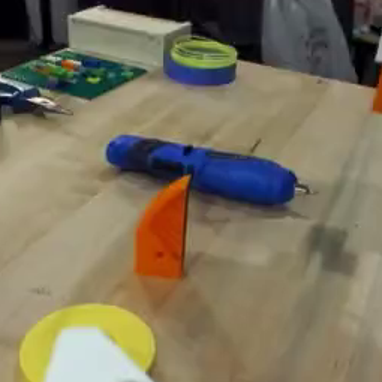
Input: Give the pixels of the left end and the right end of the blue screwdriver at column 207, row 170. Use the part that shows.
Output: column 107, row 146 and column 307, row 195
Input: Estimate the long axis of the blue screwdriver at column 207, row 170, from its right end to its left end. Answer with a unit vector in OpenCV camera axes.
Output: (-0.92, -0.23, 0.32)
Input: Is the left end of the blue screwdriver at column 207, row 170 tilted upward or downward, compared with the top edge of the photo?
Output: Up
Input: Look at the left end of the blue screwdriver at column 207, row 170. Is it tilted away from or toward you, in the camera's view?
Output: Away
